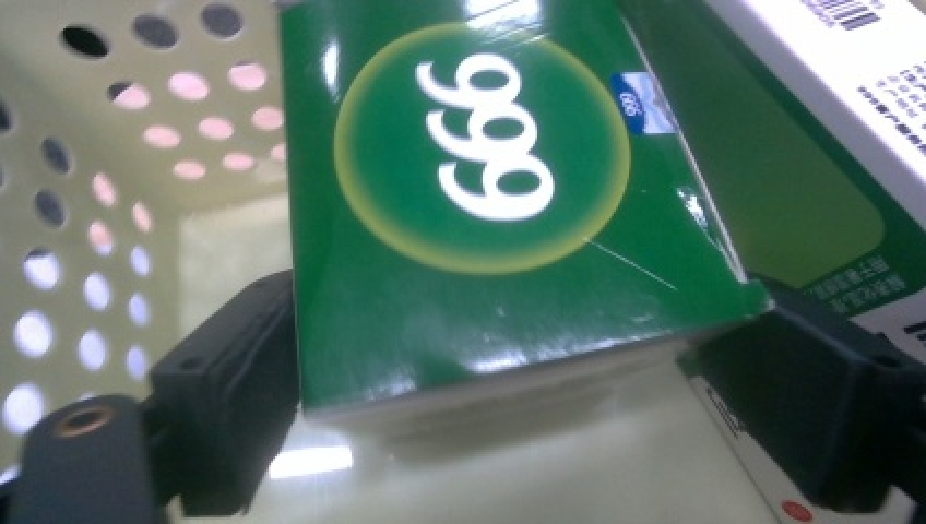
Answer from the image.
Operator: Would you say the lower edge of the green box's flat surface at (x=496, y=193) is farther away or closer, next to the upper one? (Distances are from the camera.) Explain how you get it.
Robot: Normal (right, down, forward): (0.01, -0.35, -0.94)
Result: Closer.
